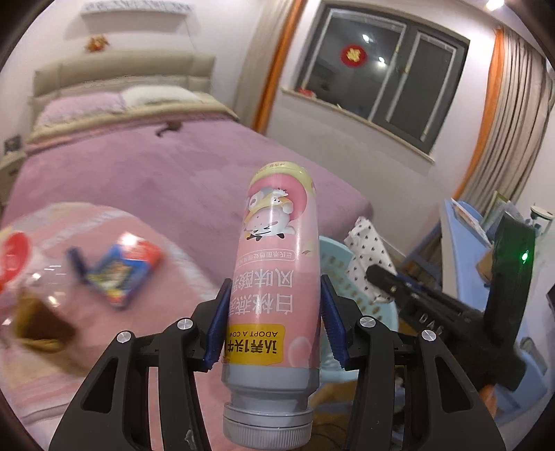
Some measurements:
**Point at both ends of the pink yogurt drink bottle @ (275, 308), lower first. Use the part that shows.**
(263, 449) and (286, 162)

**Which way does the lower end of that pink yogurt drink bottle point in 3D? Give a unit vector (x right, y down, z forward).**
(-0.07, 0.82, -0.56)

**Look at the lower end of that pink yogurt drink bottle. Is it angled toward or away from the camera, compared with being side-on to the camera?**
Toward.

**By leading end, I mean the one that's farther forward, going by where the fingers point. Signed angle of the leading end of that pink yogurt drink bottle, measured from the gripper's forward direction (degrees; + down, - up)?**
-42

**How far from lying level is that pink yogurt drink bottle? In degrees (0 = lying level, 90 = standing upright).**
19°.

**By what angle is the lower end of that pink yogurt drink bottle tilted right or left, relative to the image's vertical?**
5° left.

